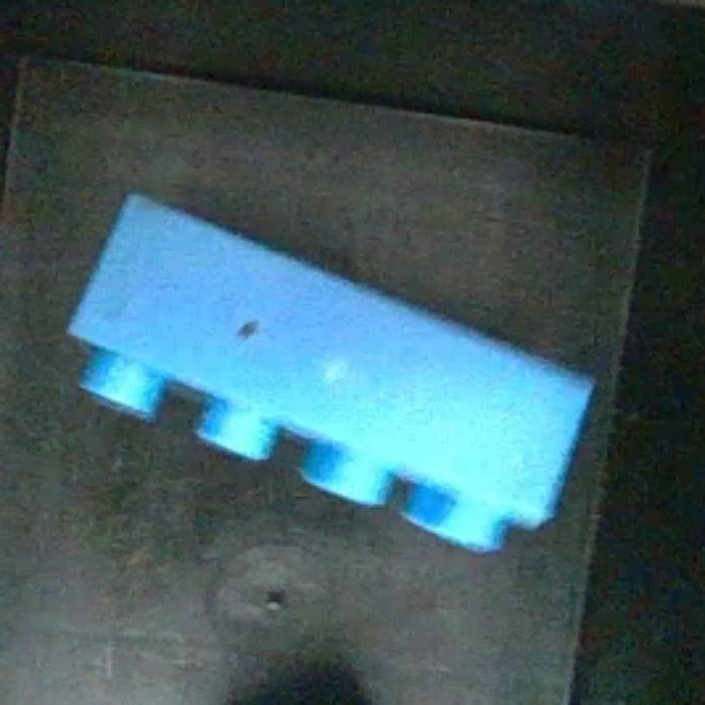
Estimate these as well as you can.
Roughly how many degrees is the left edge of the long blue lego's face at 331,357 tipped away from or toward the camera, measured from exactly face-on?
4° toward
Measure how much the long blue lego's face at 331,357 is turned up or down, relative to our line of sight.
6° down
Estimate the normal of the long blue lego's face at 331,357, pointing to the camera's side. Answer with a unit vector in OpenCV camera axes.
x=0.08, y=0.10, z=-0.99
